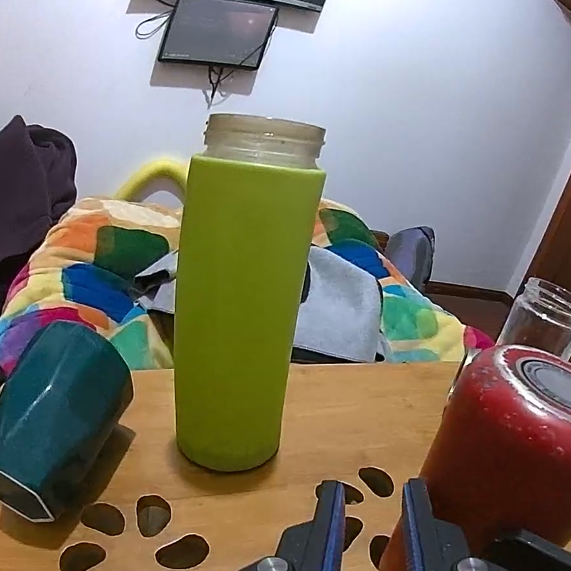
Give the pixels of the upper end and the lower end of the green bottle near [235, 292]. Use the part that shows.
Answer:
[258, 116] and [233, 471]
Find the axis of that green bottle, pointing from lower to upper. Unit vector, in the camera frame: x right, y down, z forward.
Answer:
(0.11, -0.93, -0.35)
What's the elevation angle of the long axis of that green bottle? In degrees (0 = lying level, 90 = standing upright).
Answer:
88°
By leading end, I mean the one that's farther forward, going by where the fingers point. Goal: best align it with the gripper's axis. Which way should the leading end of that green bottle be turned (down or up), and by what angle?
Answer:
turn it up by 71°
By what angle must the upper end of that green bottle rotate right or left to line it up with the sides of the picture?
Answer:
turn it left by 4°
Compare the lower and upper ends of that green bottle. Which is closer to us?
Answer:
upper
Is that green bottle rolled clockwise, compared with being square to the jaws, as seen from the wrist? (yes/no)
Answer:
yes
